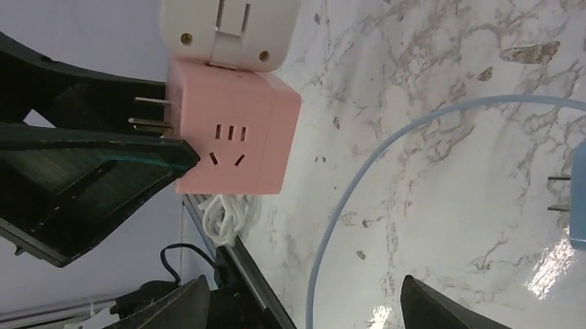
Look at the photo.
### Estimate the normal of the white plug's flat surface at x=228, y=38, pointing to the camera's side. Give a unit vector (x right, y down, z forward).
x=0.28, y=0.54, z=-0.79

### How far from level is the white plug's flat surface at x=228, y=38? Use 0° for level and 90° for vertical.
80°.

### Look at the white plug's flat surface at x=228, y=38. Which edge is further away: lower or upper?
Lower.

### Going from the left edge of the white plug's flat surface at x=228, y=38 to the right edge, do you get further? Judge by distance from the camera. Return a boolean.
True

